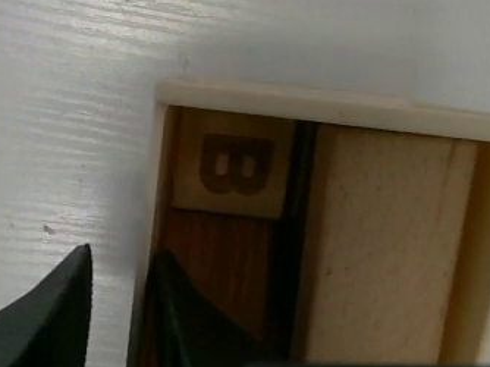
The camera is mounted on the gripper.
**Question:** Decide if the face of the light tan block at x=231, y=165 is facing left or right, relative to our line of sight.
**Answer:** right

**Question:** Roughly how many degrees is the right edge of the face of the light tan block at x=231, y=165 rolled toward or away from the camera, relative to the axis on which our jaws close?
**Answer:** away from the camera by 5 degrees

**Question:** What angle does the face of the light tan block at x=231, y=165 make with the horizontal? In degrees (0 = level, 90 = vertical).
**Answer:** 10 degrees

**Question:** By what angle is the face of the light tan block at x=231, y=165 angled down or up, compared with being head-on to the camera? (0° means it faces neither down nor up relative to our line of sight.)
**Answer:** down by 6 degrees

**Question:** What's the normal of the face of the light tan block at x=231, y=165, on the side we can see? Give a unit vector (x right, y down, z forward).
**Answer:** (0.24, 0.13, -0.96)

